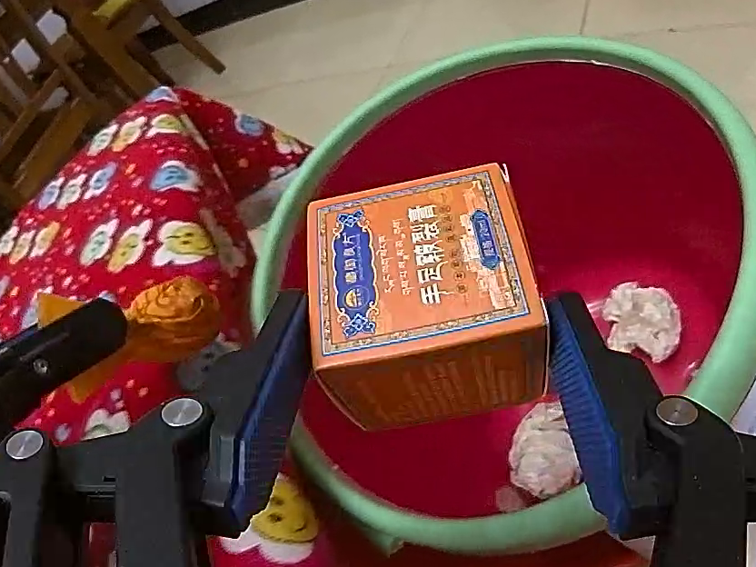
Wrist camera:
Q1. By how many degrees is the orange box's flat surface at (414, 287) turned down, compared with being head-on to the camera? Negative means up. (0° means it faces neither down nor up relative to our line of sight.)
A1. -30

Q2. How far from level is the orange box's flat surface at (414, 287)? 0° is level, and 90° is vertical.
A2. 16°

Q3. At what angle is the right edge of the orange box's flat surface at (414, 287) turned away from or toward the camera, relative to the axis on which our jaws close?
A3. 9° toward the camera

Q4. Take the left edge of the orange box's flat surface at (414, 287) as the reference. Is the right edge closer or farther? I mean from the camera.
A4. closer

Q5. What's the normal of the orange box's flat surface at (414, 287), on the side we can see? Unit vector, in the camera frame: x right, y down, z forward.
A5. x=-0.24, y=-0.50, z=-0.83

